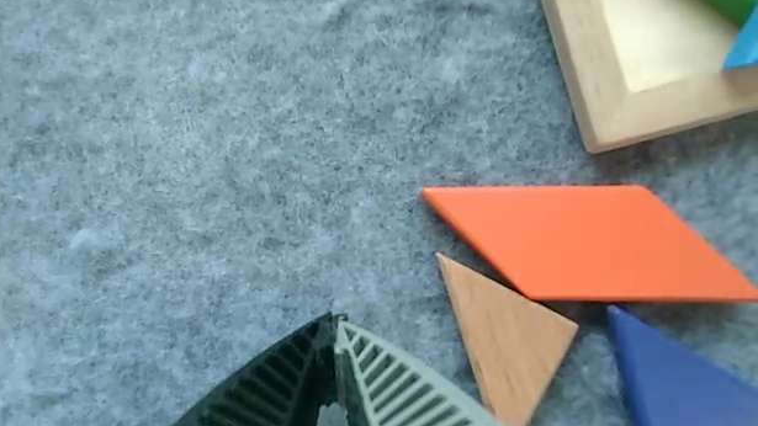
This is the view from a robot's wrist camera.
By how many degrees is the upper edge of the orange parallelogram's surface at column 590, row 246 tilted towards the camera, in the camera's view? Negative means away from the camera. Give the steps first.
Normal (right, down, forward): x=-0.09, y=-0.15, z=-0.98
Result: -6
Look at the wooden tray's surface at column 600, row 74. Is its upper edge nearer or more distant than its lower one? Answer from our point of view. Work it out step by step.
Normal (right, down, forward): x=-0.10, y=-0.15, z=-0.98
Result: More distant.
